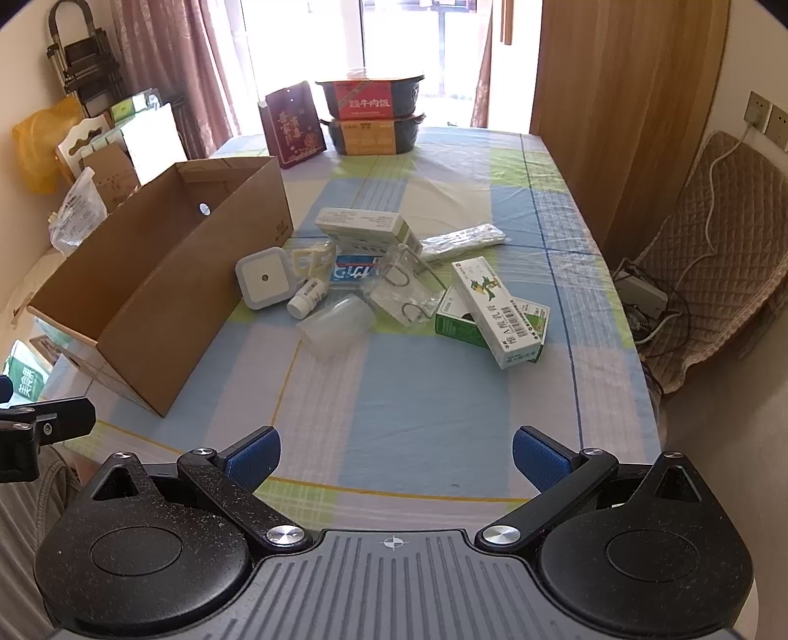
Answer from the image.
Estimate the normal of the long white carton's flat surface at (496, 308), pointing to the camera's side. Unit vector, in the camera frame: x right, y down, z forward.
x=-0.06, y=-0.66, z=-0.75
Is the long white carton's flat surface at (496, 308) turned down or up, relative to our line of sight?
up
